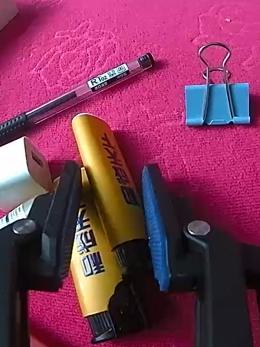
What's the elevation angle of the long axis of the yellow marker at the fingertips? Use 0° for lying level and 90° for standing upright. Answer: 1 degree.
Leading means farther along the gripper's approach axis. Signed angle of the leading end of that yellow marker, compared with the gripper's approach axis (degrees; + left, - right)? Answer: 18
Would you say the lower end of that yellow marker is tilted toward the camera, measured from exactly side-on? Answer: Yes.
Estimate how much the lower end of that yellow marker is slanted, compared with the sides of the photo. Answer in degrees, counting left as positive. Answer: -17
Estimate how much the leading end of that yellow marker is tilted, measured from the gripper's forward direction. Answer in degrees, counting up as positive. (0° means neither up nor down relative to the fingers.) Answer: 31
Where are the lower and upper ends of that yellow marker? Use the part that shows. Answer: (138, 272) and (88, 111)
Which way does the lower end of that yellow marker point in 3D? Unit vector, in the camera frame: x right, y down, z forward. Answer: [0.30, 0.84, -0.44]
